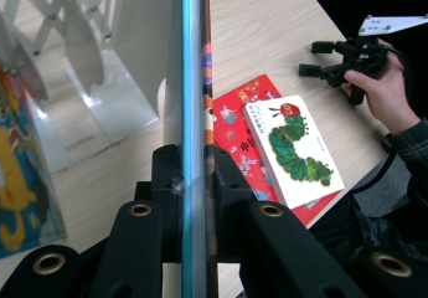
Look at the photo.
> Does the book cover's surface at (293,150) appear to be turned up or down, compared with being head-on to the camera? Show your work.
Normal (right, down, forward): x=0.44, y=-0.34, z=-0.83
Result: Up
